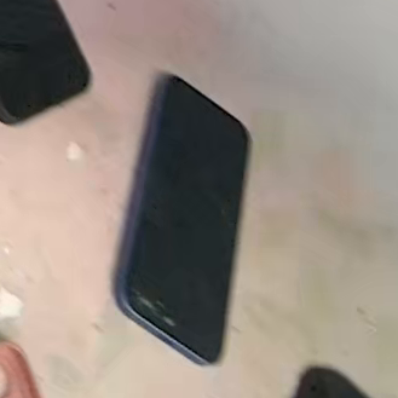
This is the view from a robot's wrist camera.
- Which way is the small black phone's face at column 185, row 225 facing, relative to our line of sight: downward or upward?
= Up
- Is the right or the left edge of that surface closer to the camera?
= The left edge
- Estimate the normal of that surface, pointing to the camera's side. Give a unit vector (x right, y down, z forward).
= x=0.69, y=-0.26, z=-0.67
